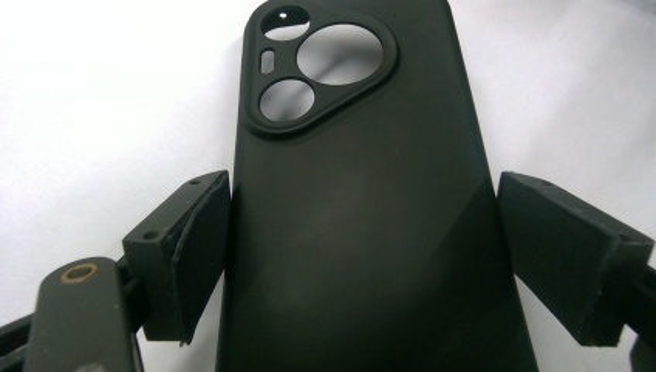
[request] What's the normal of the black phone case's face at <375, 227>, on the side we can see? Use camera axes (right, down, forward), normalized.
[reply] x=-0.06, y=-0.35, z=-0.93
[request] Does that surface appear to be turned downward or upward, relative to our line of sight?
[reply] up
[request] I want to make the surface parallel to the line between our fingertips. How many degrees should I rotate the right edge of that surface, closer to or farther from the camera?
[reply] turn it 4 deg farther from the camera
